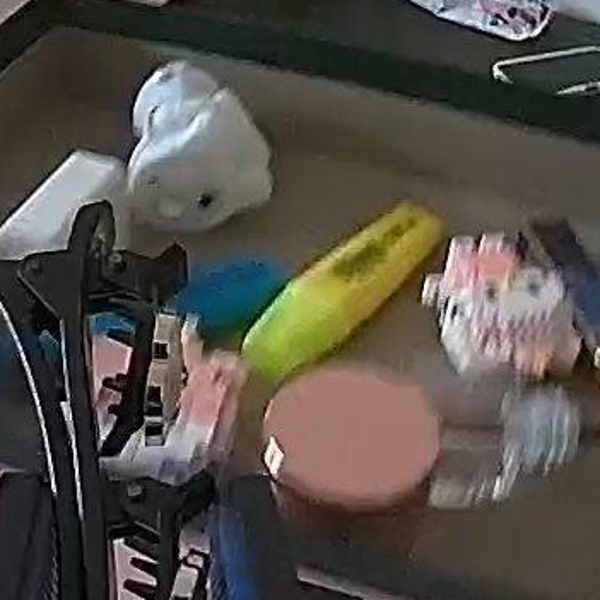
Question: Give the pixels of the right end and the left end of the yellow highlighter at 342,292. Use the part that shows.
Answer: 434,212 and 249,371

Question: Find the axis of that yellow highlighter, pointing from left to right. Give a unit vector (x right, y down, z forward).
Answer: (0.59, -0.48, 0.64)

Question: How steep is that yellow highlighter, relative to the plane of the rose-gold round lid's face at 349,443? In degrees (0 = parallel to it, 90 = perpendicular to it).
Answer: 4°

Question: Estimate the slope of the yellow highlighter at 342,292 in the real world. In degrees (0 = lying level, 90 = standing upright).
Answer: 1°

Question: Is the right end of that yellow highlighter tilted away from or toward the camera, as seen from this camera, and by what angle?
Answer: away by 43°

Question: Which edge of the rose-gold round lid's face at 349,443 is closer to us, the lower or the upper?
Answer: lower

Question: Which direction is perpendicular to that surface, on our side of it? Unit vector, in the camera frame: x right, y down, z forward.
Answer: (0.07, -0.70, -0.71)

